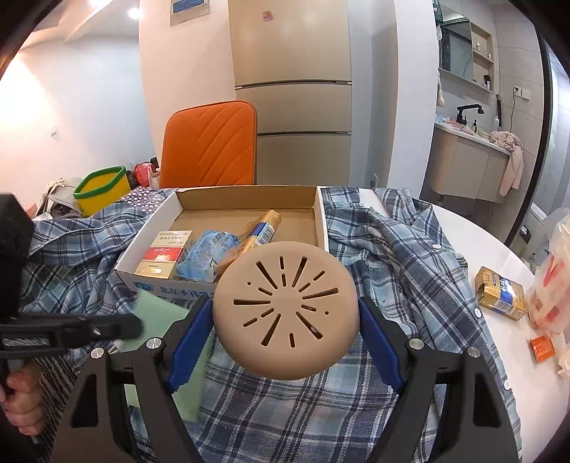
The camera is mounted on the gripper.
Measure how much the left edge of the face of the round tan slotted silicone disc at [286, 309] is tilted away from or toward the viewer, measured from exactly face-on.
1° away from the viewer
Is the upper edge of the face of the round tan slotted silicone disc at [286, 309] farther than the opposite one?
yes
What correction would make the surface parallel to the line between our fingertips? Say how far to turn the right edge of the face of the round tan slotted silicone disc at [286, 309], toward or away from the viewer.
turn it 2° away from the viewer
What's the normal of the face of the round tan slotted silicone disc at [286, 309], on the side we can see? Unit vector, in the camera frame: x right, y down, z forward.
(-0.02, -0.67, -0.75)
